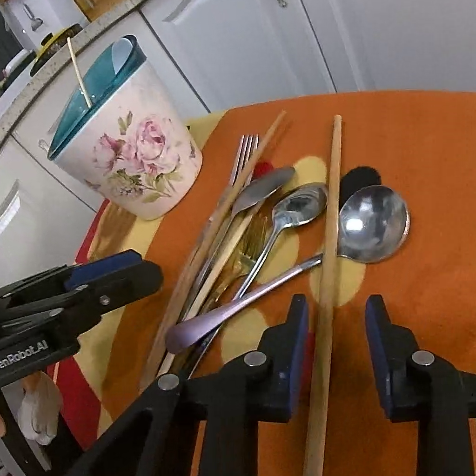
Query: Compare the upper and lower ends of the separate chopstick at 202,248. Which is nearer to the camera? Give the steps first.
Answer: Ends: upper 286,112; lower 140,393
Axis, lower to upper (right, down, forward): (0.46, -0.86, 0.22)
Result: Lower
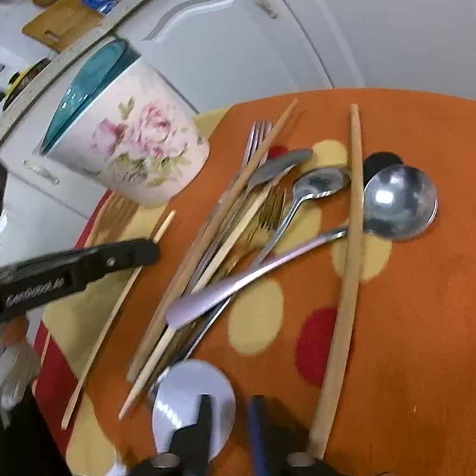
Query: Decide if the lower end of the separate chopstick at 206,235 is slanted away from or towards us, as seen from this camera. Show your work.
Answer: Ends: lower 127,380; upper 297,100
Axis, upper to lower (right, down, forward): (-0.48, 0.83, -0.27)
Result: Towards
